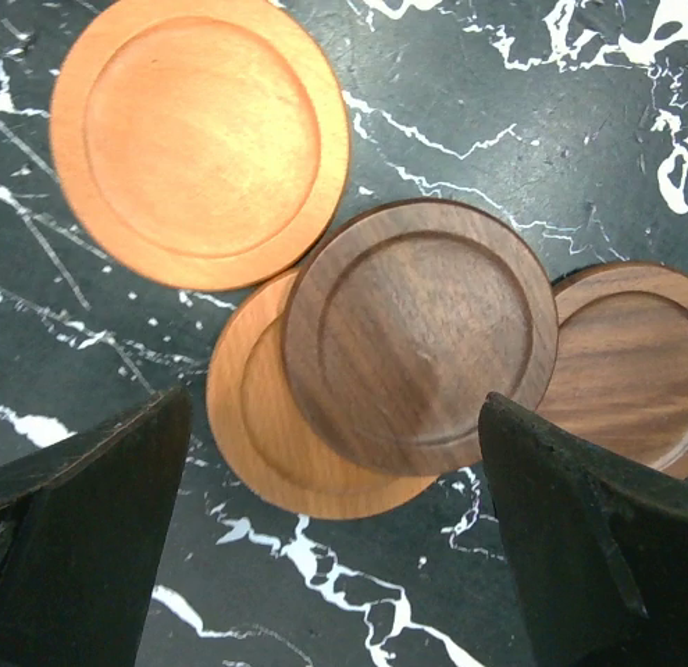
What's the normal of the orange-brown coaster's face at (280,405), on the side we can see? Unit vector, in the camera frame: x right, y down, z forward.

[0.13, 0.15, -0.98]

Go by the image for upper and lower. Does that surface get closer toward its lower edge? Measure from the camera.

Nope.

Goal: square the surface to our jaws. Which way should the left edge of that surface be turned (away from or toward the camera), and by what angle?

Turn it away from the camera by 7°.

